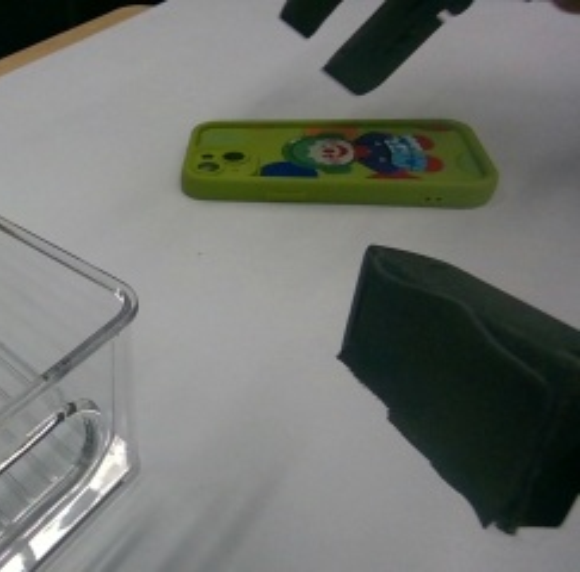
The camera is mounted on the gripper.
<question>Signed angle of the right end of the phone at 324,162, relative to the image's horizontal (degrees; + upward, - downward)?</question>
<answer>-1</answer>
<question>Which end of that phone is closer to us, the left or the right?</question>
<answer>The left end.</answer>
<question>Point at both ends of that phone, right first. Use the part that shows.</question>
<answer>501,164 and 183,160</answer>
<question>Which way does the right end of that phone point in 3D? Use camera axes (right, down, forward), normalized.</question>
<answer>(0.99, 0.08, 0.10)</answer>
